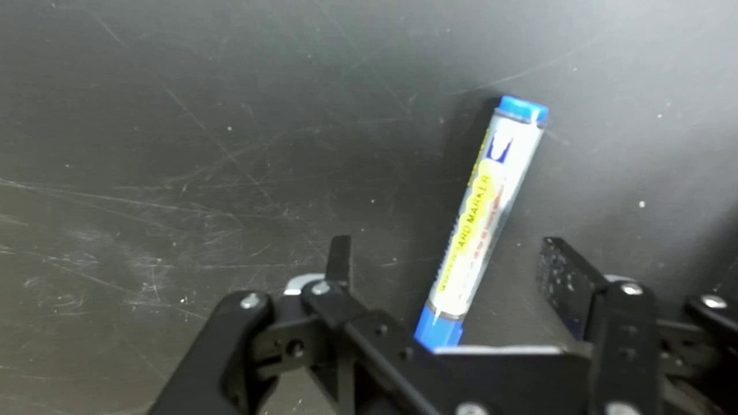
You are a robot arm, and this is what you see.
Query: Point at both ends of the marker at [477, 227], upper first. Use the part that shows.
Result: [527, 100] and [430, 350]
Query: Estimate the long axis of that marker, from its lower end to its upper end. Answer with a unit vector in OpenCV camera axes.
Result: x=0.25, y=-0.90, z=-0.37
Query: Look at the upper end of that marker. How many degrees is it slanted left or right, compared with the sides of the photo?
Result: right by 21°
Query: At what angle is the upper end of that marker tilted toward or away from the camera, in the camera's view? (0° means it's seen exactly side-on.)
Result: toward by 21°
